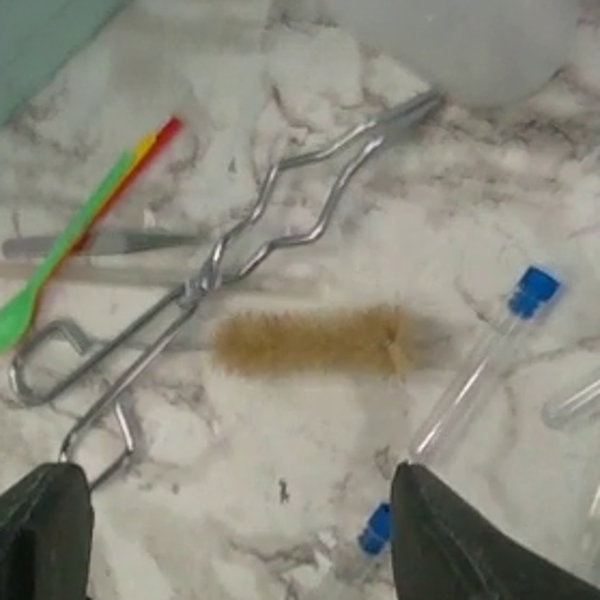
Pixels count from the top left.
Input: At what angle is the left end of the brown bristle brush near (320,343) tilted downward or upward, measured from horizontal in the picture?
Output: Down by 1 degree
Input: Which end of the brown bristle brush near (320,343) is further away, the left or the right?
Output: Left
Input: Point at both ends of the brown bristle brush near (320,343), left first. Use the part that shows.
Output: (211,346) and (431,341)
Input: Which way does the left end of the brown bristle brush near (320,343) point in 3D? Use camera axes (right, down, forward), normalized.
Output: (-0.91, 0.04, 0.40)
